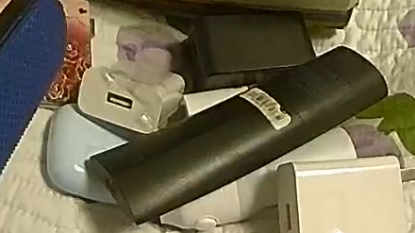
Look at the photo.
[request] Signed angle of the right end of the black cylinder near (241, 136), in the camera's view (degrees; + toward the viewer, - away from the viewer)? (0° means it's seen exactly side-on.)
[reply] -24
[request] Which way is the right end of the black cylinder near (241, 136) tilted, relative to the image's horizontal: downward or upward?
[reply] Up.
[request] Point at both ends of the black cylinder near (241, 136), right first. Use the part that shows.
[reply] (375, 64) and (103, 197)
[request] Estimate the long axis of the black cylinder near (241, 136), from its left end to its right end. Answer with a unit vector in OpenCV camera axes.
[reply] x=0.84, y=-0.40, z=0.35
